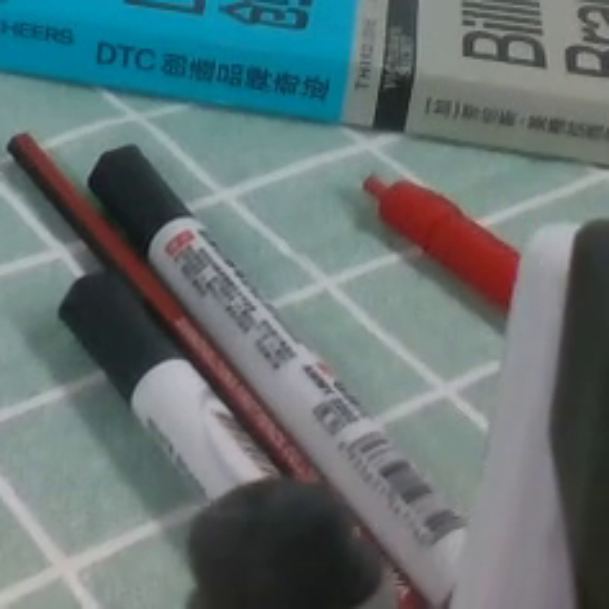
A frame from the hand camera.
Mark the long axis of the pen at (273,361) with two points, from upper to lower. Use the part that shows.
(101,157) and (462,585)

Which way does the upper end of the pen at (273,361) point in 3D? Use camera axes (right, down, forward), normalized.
(-0.54, -0.59, 0.59)

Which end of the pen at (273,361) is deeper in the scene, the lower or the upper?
The upper end

